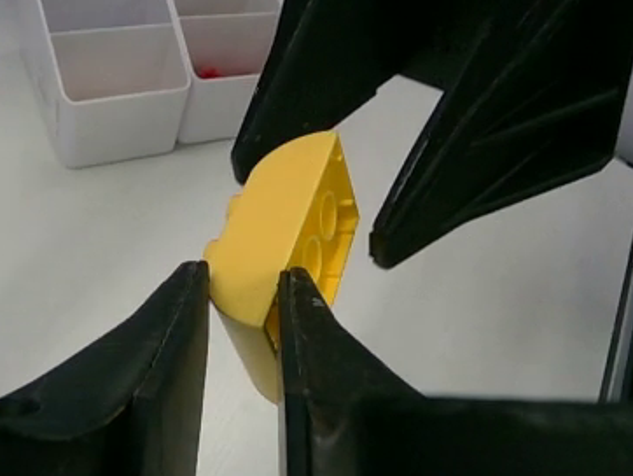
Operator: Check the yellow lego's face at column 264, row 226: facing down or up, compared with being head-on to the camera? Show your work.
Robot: Normal (right, down, forward): (-0.25, -0.65, -0.72)
Result: up
